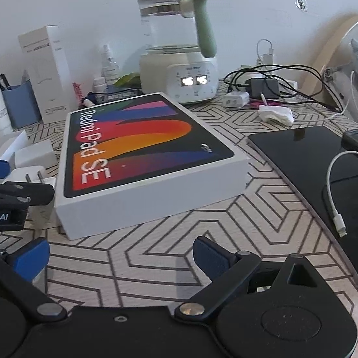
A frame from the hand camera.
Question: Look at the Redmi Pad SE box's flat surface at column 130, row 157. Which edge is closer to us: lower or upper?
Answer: Lower.

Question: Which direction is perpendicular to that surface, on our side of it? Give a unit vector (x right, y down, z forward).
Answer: x=-0.05, y=-0.82, z=-0.58

